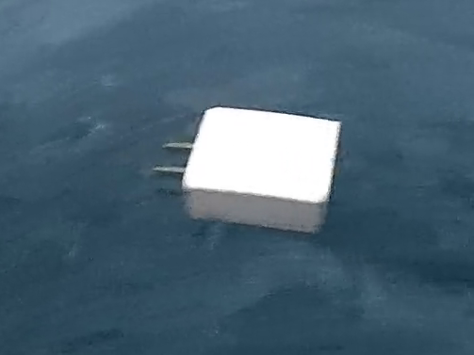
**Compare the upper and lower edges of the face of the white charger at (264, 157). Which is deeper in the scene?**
Upper.

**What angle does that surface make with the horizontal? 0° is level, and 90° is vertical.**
8°.

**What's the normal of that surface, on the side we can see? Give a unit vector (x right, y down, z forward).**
(-0.02, -0.64, -0.77)

